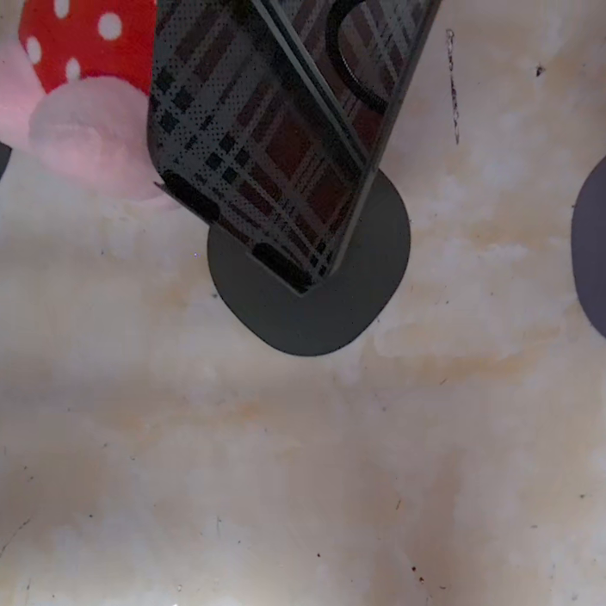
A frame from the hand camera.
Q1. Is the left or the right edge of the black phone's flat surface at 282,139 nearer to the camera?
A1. right

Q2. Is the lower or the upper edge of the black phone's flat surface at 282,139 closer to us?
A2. upper

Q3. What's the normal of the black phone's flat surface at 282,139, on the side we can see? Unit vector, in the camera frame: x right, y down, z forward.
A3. (-0.51, 0.40, -0.76)

